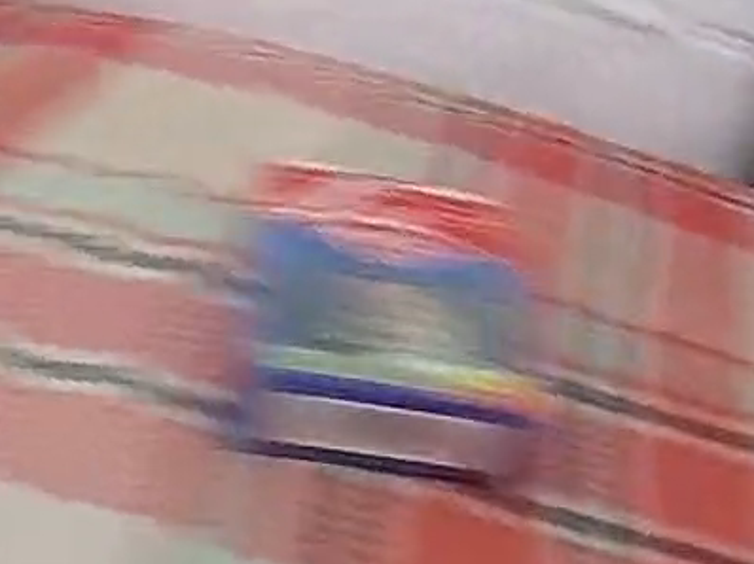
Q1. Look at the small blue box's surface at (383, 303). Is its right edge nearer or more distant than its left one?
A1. more distant

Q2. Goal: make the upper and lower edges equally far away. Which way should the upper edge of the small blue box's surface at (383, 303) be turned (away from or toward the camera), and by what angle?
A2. turn it toward the camera by 58°

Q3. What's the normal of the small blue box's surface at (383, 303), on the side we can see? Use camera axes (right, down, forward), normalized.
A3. [0.23, -0.83, -0.50]

